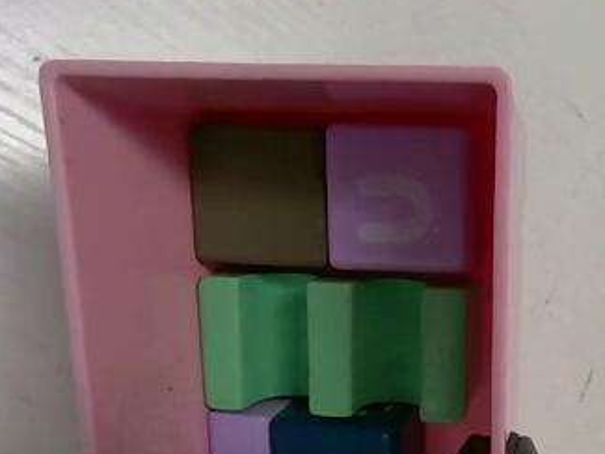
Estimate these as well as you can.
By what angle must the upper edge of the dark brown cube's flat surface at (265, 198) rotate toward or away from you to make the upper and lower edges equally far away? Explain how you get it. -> Normal (right, down, forward): x=-0.30, y=0.13, z=-0.95
Result: Turn it 6° away from me
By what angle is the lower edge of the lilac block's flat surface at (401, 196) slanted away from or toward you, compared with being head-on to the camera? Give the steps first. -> Normal (right, down, forward): x=-0.36, y=0.14, z=-0.92
Result: 6° away from me
